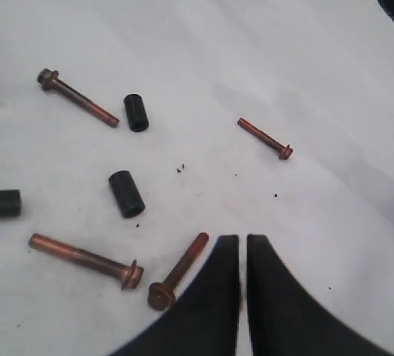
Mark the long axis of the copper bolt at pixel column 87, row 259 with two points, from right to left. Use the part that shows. column 140, row 279 and column 30, row 238
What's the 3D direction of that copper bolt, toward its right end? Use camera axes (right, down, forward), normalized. x=0.90, y=0.41, z=0.12
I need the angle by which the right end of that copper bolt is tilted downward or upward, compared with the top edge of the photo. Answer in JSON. {"direction": "down", "degrees": 20}
